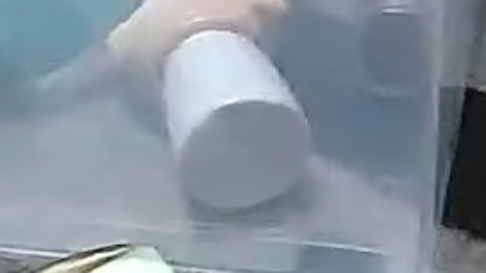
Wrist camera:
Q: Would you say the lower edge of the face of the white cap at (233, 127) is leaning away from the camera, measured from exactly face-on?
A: Yep
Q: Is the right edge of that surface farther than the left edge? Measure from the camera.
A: Nope
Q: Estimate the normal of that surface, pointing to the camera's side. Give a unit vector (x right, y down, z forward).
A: (-0.23, 0.65, -0.72)
